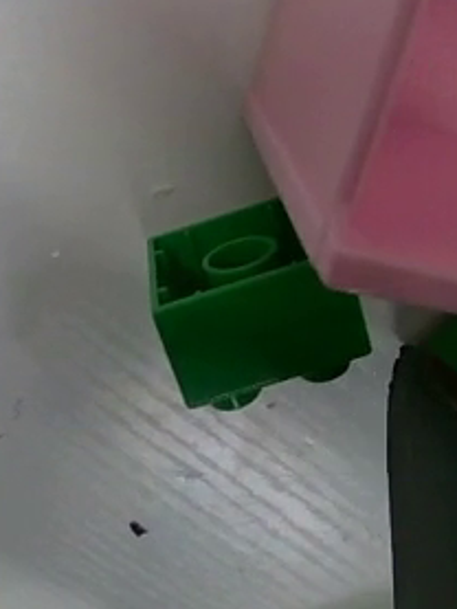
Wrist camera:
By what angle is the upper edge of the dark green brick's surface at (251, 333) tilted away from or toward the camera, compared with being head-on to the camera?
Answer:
toward the camera by 28°
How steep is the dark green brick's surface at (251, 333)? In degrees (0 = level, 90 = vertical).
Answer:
1°
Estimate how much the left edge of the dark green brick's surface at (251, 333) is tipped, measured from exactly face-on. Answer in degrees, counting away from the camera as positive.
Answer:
-8
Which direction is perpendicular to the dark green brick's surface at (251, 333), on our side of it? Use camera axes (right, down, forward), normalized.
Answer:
[0.11, 0.43, -0.90]
